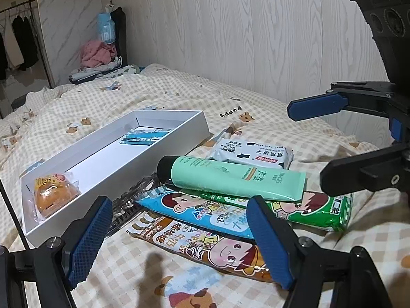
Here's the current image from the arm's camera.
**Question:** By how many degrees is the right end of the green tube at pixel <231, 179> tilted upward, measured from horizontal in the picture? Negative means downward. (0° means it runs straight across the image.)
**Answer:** -7

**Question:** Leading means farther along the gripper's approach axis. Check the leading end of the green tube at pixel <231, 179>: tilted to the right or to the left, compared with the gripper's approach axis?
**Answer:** left

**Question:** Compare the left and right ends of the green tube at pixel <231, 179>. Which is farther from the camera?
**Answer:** left

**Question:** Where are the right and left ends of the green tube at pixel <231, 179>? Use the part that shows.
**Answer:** <304, 187> and <157, 168>

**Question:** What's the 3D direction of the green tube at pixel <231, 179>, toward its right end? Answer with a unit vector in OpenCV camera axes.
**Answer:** x=0.90, y=0.08, z=-0.43

